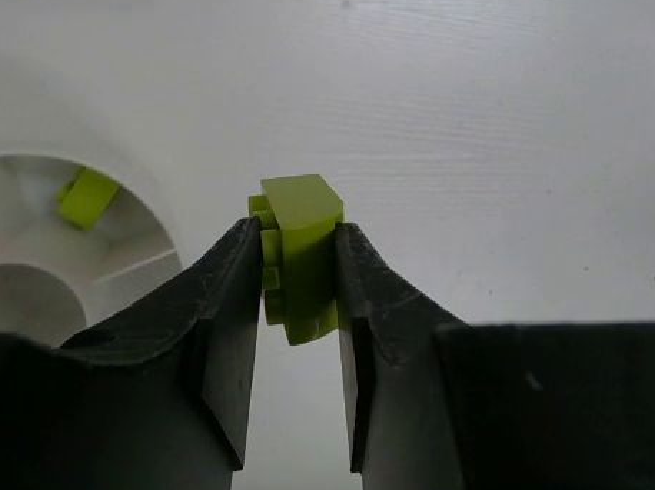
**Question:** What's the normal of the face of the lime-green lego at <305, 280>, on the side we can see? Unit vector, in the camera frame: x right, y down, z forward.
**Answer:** [0.45, 0.35, -0.82]

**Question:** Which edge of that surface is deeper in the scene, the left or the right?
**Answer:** The right edge

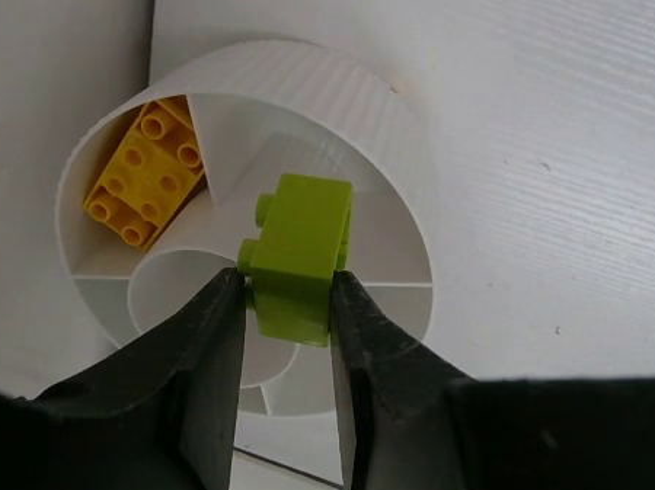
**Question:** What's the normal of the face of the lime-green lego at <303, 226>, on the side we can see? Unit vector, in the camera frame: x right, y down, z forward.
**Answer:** [0.08, -0.53, -0.84]

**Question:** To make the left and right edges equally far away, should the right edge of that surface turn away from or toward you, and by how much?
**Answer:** Turn it 3° toward me

